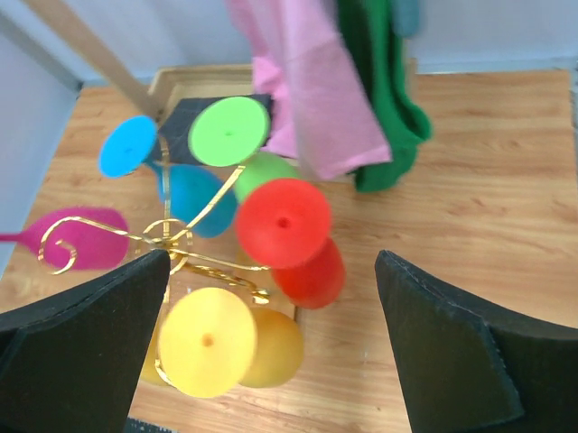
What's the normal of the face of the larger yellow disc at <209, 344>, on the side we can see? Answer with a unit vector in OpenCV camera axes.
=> [-0.24, -0.37, -0.90]
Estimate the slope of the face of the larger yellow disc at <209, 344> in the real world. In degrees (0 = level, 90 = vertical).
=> 2°
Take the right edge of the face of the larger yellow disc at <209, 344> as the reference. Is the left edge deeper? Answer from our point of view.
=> yes
